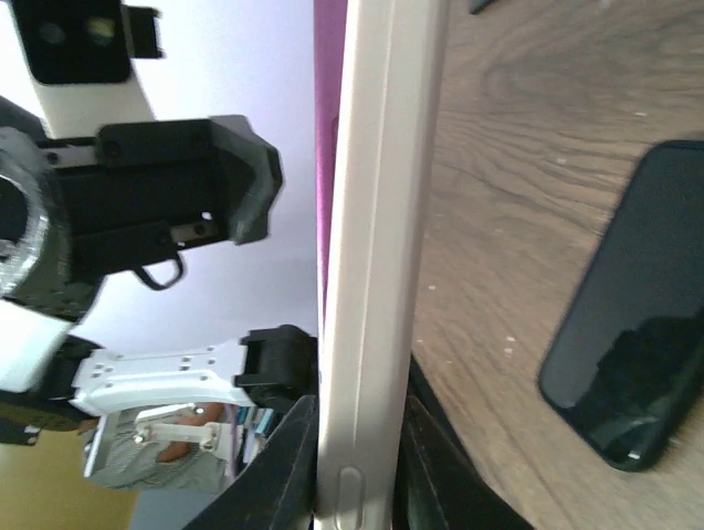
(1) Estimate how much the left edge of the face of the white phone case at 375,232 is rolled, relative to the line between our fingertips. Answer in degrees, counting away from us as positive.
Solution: 0
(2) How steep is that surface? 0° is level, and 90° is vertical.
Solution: 77°
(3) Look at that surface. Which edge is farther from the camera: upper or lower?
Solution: lower
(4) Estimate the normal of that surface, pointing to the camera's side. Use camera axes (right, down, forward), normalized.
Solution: x=-0.02, y=0.23, z=-0.97
